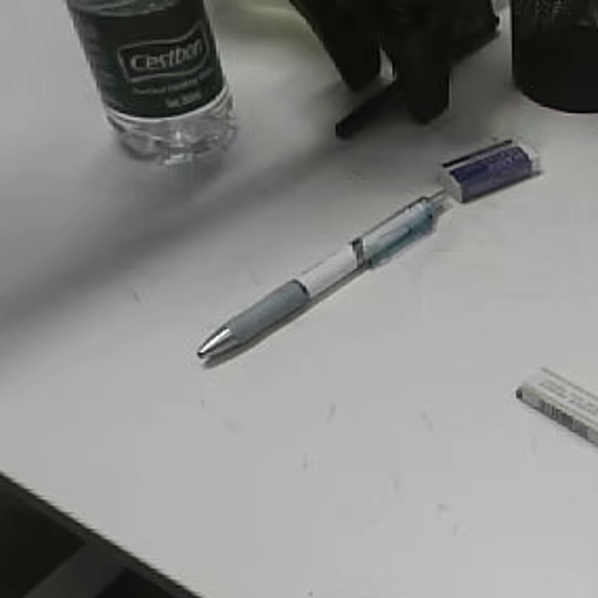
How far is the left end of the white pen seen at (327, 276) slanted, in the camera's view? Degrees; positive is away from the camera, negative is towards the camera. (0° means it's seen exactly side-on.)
-25
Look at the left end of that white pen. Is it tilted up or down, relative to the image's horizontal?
Down
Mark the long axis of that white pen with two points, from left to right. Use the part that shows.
(198, 356) and (450, 200)
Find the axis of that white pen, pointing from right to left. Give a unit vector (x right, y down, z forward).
[-0.76, 0.52, -0.39]
